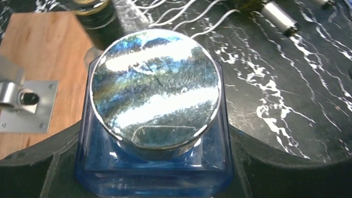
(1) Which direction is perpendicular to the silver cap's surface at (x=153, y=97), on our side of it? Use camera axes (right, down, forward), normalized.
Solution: [0.07, -0.38, -0.92]
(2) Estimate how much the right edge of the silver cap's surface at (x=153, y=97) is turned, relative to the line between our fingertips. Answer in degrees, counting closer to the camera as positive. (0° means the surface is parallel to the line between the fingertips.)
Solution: 0
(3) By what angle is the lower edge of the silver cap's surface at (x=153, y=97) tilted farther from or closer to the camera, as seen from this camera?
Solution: closer to the camera by 23 degrees
